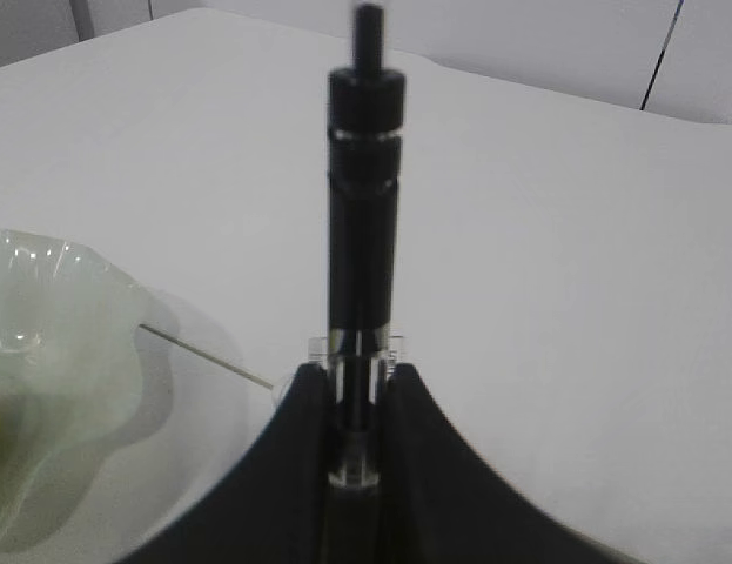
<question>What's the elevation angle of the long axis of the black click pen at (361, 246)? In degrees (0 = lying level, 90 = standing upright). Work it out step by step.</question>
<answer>Ends: lower (352, 485); upper (370, 0)
Axis, upper to lower (right, down, forward): (-0.04, 0.87, 0.48)
Up: (0.05, -0.77, -0.64)
Result: 79 deg</answer>
